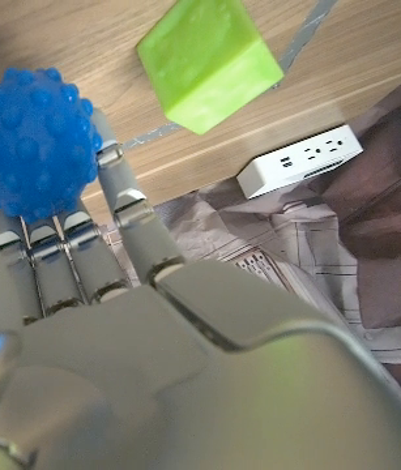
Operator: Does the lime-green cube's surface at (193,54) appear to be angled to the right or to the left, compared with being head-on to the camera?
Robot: To the left
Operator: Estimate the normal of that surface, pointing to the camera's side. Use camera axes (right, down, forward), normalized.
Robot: (-0.34, -0.01, -0.94)
